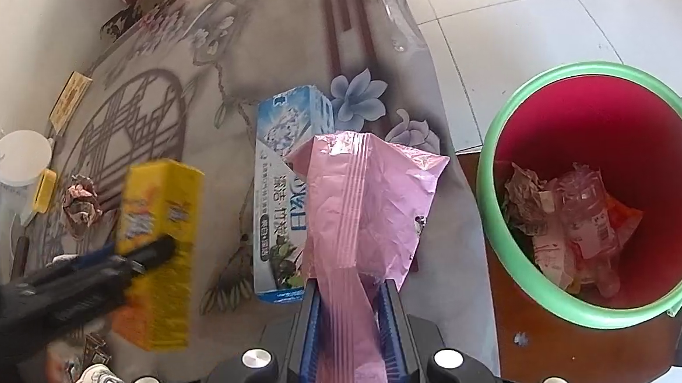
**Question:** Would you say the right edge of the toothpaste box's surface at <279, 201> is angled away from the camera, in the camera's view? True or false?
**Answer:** False.

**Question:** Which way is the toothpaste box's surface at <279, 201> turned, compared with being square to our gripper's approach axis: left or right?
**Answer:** Left.

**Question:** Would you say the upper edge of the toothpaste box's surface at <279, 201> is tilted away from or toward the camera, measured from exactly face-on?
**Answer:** Away.

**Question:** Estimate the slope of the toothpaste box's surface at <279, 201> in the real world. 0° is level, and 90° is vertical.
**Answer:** 1 degree.

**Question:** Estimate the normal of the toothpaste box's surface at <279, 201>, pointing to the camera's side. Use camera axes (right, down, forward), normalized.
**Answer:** [-0.44, -0.36, -0.82]

